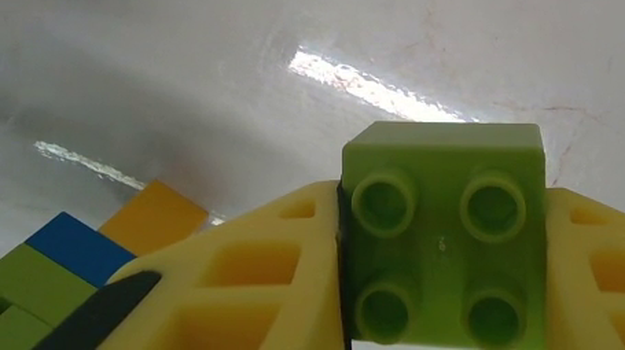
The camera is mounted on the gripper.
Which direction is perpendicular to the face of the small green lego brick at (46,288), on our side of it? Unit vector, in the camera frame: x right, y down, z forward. x=0.37, y=-0.59, z=-0.72
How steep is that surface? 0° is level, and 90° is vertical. 83 degrees
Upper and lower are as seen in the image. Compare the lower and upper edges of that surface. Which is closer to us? lower
